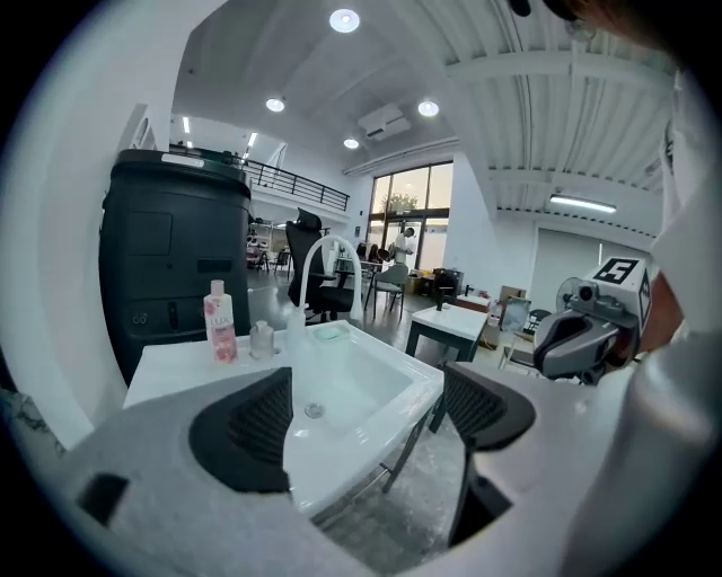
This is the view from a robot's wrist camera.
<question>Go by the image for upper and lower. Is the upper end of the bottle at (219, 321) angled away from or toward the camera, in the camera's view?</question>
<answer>toward</answer>
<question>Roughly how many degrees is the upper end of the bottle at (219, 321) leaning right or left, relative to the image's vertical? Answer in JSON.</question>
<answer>{"direction": "left", "degrees": 7}</answer>
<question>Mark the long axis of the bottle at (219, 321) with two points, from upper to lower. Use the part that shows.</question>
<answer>(216, 280) and (226, 363)</answer>
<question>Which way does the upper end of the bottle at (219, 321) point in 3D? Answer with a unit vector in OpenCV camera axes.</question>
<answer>(0.10, -0.98, -0.17)</answer>
